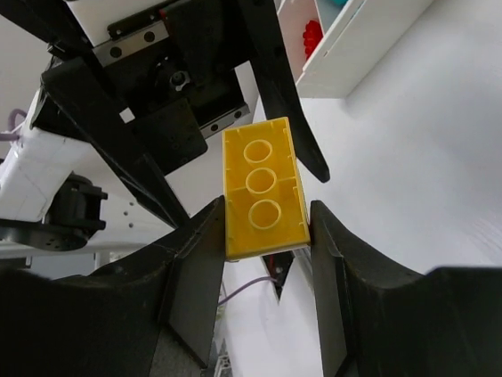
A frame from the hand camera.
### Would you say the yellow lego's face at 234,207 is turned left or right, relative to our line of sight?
Left

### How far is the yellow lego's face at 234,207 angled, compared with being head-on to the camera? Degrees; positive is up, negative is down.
31

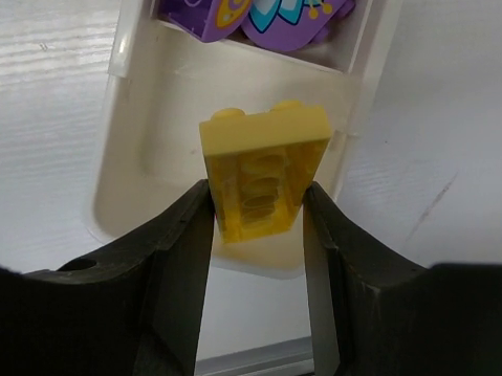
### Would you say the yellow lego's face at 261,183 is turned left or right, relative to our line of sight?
Right

